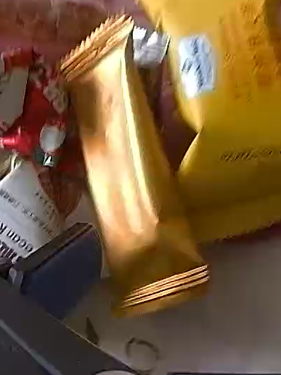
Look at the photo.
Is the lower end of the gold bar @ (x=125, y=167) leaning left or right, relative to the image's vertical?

right

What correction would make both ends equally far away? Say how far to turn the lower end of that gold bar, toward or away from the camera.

turn it away from the camera by 16°

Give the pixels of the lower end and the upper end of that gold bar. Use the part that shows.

(x=167, y=306) and (x=92, y=26)

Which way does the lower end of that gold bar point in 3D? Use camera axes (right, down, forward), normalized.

x=0.26, y=0.94, z=-0.22

